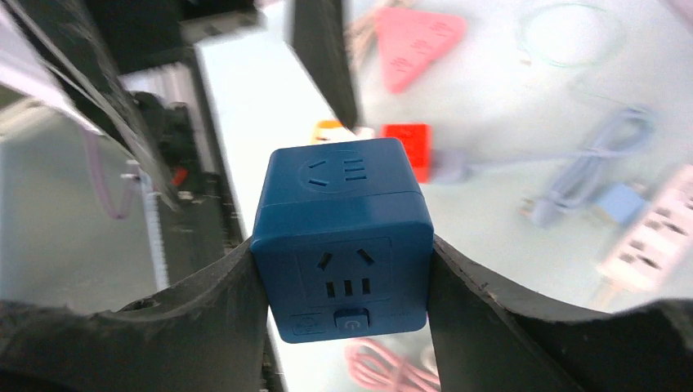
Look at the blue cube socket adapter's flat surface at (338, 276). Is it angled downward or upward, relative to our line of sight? down
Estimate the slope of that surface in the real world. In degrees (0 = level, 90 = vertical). 54°
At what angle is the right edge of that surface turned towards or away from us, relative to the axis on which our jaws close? 3° away
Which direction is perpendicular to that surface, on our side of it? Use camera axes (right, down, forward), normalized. x=0.05, y=0.55, z=-0.84
